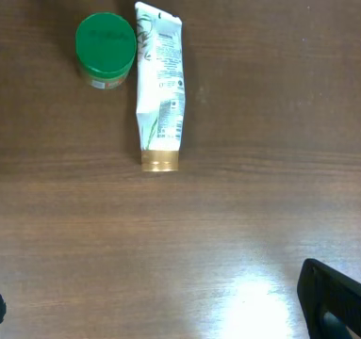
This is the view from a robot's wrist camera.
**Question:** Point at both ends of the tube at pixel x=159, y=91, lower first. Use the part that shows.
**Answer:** x=159, y=171 and x=159, y=1

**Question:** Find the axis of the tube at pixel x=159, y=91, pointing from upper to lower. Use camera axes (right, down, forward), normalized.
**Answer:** (0.00, 1.00, -0.01)

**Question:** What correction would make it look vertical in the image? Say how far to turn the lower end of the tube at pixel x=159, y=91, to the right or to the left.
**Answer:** 0°

